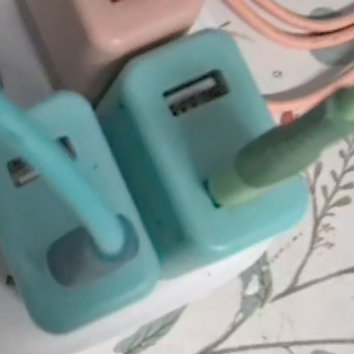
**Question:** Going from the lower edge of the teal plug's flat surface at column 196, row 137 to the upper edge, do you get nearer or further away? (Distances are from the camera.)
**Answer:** Further away.

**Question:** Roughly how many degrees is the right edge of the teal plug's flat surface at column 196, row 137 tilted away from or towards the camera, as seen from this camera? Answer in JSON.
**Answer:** {"direction": "away", "degrees": 21}

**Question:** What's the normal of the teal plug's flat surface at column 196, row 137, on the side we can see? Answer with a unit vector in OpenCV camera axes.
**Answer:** x=0.32, y=-0.22, z=-0.92

